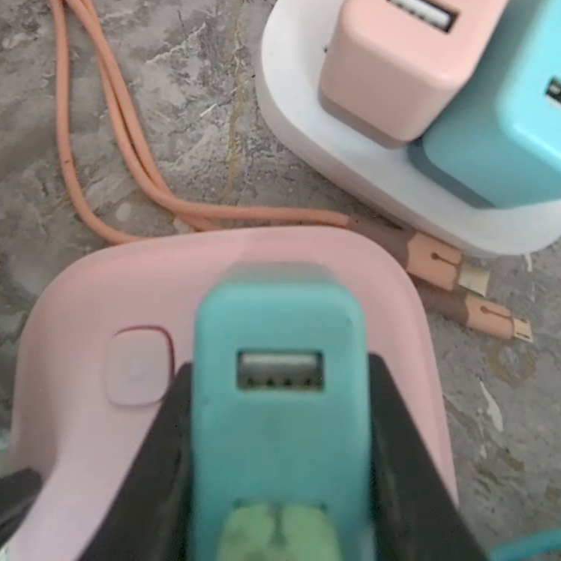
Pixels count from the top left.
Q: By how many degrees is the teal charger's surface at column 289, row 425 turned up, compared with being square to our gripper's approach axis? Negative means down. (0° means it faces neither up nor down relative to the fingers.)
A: 42
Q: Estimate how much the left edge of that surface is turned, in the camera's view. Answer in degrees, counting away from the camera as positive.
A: -1
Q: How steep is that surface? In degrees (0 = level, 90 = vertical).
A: 6 degrees
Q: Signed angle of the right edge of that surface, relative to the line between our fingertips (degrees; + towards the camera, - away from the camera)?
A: 2
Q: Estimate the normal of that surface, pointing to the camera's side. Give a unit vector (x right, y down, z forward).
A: (0.00, 0.05, -1.00)
